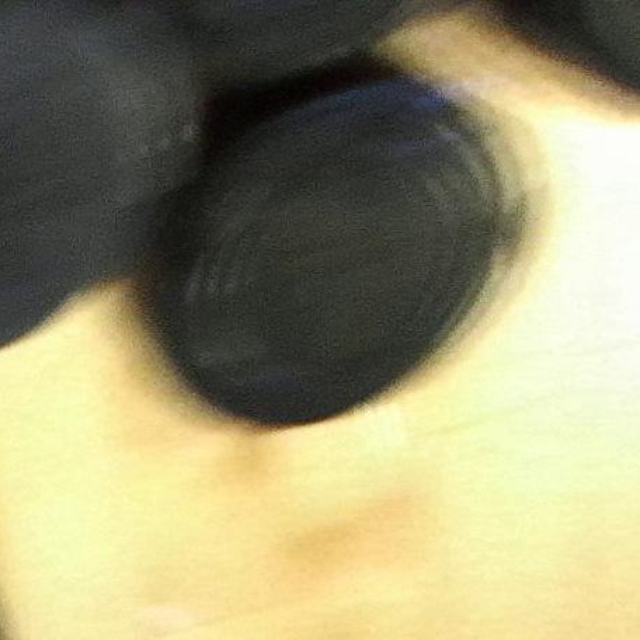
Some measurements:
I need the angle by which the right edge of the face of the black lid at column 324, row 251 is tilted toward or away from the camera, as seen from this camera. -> 25 degrees away
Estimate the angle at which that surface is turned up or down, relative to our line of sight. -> 23 degrees down
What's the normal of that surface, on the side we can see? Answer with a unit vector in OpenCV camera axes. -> [0.40, 0.40, -0.83]
